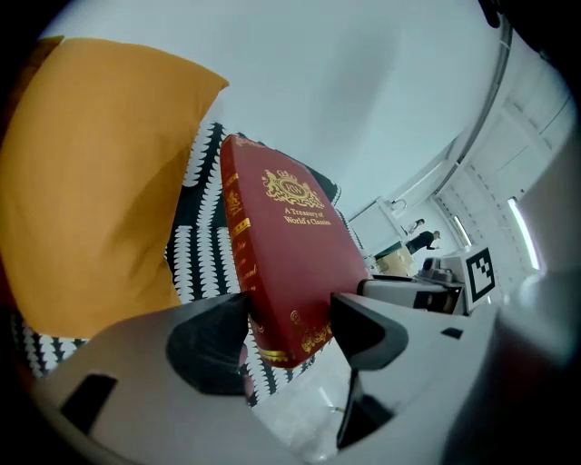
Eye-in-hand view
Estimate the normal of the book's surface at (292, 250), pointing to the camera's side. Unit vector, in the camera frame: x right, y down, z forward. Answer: [0.57, -0.52, -0.64]
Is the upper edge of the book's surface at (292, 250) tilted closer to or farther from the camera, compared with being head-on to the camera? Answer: Farther.
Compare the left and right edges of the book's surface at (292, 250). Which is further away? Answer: Right.
